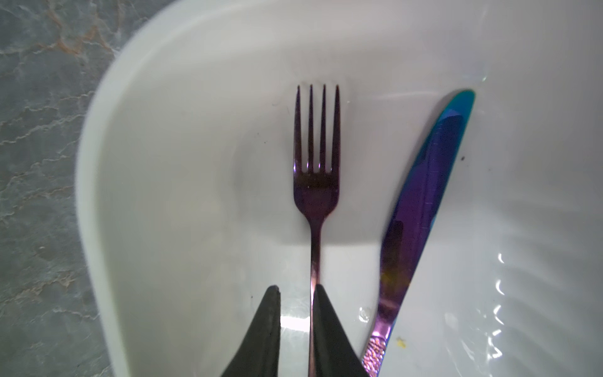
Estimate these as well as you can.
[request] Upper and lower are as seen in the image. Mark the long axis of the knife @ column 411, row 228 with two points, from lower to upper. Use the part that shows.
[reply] column 364, row 371 and column 456, row 88
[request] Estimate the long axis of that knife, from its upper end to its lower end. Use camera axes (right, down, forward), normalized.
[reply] (-0.22, 0.95, 0.22)
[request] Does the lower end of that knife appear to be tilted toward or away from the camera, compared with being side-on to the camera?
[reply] Away from the camera
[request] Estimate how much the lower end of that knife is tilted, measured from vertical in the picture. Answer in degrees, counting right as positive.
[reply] -18
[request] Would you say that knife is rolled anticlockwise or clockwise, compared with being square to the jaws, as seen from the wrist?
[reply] Clockwise
